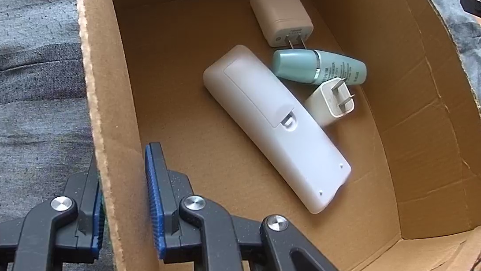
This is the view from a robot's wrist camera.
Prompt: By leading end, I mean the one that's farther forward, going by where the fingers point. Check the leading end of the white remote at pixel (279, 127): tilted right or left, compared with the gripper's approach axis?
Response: Left

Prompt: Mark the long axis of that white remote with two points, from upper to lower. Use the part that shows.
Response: (216, 59) and (335, 199)

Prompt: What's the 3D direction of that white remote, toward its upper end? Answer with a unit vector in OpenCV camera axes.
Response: x=-0.66, y=-0.75, z=-0.02

